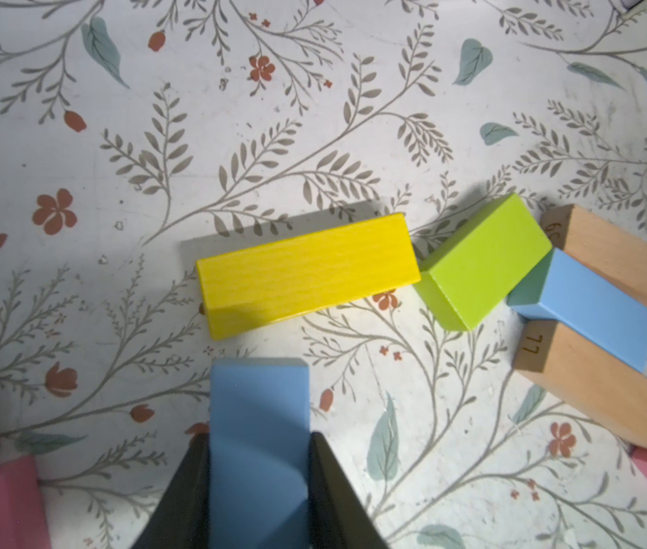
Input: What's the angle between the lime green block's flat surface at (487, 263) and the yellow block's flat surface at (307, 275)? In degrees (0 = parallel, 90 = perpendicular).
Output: 2 degrees.
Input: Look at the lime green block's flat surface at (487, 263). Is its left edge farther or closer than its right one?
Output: Closer.
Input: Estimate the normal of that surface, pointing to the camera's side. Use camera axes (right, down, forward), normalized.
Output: (0.38, -0.13, -0.92)
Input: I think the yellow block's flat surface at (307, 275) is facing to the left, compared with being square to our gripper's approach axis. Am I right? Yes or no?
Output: No.
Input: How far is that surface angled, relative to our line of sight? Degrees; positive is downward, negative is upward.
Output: -6
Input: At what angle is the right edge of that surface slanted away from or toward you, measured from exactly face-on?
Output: Away by 18 degrees.
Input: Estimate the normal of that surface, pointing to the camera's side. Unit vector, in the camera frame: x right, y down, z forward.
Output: (0.36, -0.11, -0.93)
